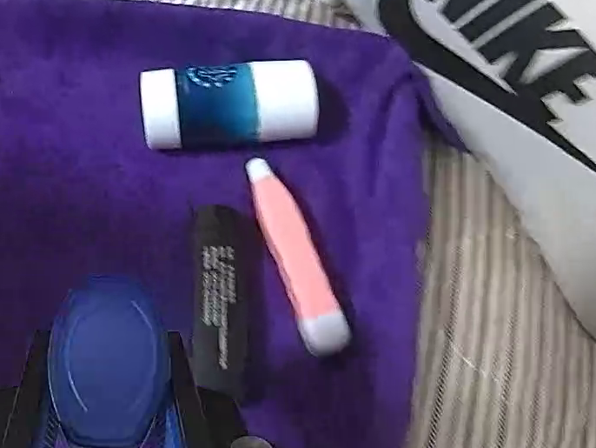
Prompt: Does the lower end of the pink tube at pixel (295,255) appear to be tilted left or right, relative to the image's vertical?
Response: Right.

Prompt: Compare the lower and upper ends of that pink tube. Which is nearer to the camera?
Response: The lower end.

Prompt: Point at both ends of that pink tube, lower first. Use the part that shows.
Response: (332,354) and (254,158)

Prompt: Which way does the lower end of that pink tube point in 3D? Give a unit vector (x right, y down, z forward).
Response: x=0.36, y=0.81, z=-0.46

